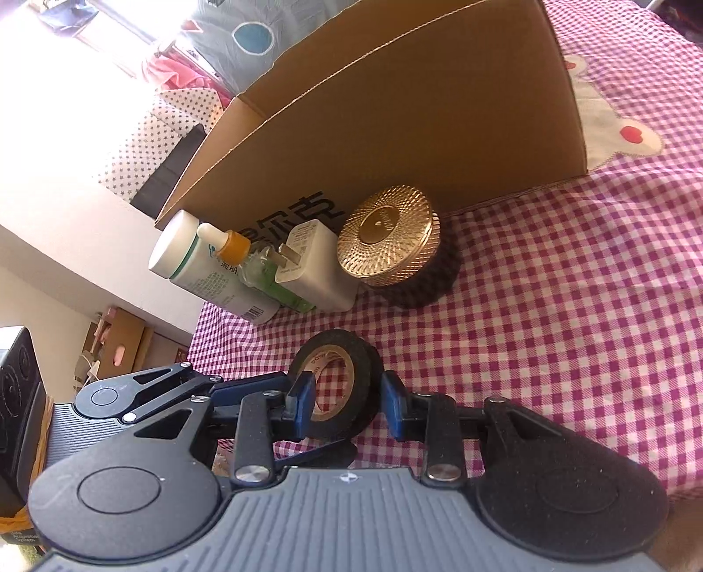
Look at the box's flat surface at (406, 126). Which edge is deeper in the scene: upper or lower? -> lower
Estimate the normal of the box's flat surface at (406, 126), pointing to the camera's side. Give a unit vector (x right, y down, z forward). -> (-0.12, 0.89, -0.45)
